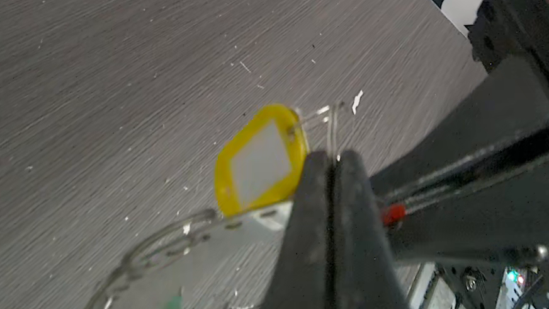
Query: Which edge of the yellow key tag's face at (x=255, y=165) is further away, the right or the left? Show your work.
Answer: Normal (right, down, forward): [-0.73, 0.07, -0.68]
Result: left
